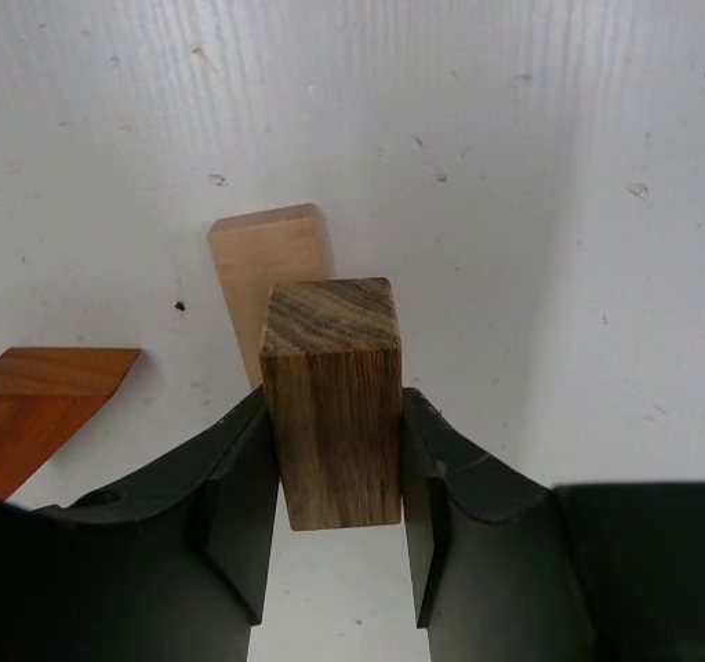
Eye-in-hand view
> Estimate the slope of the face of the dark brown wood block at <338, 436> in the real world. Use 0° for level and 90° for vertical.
7°
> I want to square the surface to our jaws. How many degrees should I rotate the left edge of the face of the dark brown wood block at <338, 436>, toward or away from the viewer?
turn it 3° away from the viewer
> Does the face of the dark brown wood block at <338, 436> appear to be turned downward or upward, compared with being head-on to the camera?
downward
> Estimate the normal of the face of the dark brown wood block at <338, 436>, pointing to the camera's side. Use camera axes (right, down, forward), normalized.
x=0.04, y=0.54, z=-0.84
